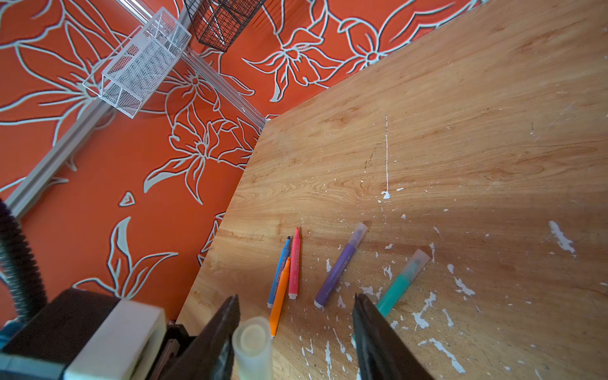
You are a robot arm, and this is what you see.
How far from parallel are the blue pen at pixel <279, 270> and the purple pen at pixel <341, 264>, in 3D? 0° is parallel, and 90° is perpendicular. 26 degrees
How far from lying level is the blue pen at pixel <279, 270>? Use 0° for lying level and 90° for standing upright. 3 degrees
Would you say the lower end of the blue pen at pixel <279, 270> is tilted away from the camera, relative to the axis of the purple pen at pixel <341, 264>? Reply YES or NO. NO
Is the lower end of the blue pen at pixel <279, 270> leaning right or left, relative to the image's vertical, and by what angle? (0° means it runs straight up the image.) Left by 18 degrees
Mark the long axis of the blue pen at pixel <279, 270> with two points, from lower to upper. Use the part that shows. <267, 307> and <290, 236>
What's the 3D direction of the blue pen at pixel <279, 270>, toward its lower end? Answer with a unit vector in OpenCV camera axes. (-0.29, 0.84, -0.46)
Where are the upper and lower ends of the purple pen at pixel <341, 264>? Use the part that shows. <364, 224> and <317, 306>
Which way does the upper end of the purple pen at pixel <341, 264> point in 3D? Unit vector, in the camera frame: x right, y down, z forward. (0.55, -0.83, 0.09)
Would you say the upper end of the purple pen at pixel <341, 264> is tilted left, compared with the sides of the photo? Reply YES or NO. NO
